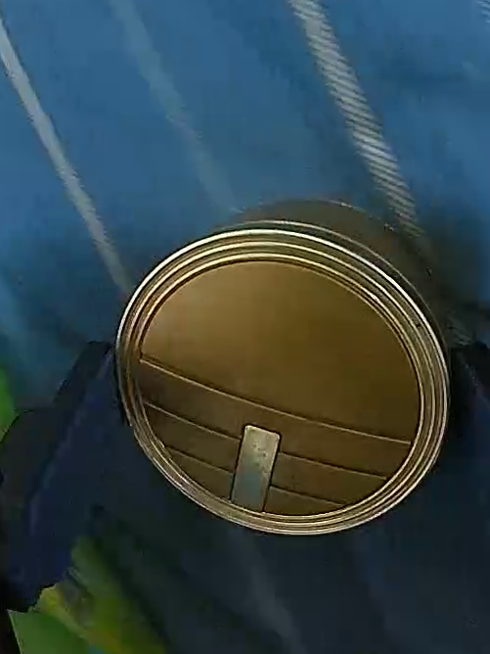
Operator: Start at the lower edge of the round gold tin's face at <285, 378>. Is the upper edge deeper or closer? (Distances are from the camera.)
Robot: closer
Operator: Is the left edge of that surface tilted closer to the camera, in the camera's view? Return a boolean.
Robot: false
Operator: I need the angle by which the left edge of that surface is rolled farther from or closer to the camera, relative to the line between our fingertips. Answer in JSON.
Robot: {"direction": "farther", "degrees": 15}
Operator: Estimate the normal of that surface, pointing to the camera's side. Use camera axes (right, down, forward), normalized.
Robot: [-0.30, 0.40, -0.87]
